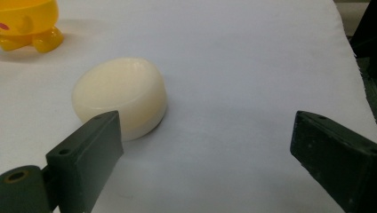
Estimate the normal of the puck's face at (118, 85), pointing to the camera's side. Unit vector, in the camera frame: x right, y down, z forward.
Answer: x=-0.07, y=-0.63, z=-0.77
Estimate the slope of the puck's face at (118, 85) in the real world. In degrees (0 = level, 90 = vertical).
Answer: 3 deg
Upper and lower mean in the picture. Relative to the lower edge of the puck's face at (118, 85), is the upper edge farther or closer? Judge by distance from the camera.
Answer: Farther
